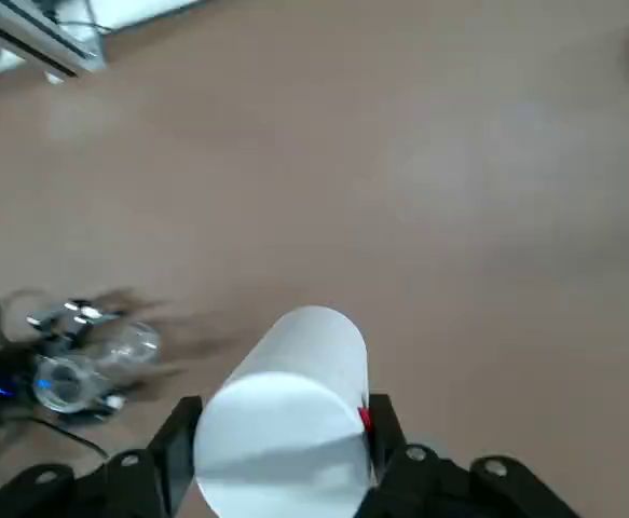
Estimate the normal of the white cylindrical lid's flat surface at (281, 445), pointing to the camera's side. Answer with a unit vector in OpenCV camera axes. x=-0.08, y=0.13, z=-0.99
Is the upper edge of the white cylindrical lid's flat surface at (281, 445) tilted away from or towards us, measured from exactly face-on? Towards.
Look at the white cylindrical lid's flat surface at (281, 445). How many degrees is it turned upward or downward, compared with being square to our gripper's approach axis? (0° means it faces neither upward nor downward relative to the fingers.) Down by 1 deg.
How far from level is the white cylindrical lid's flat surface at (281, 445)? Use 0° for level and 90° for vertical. 4 deg.
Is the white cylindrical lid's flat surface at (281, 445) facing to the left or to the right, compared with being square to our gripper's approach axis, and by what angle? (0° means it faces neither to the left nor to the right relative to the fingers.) Left by 5 deg.
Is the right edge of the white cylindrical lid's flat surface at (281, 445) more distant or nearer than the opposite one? Nearer.
